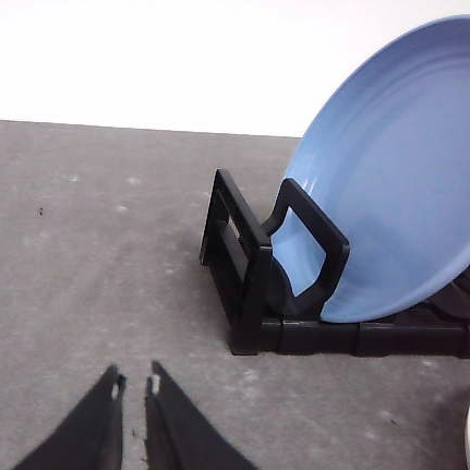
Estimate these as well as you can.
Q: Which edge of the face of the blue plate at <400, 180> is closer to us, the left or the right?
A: right
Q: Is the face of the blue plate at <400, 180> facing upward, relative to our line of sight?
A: yep
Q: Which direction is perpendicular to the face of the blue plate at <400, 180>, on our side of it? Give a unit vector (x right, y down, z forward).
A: (-0.85, -0.33, -0.42)
